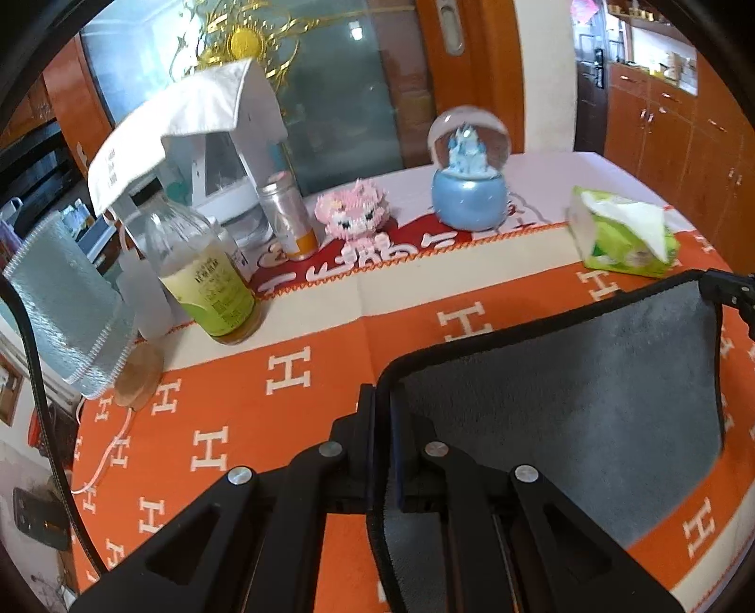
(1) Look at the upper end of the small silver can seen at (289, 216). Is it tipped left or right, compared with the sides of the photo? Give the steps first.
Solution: Ends: upper (273, 174); lower (305, 259)
Result: left
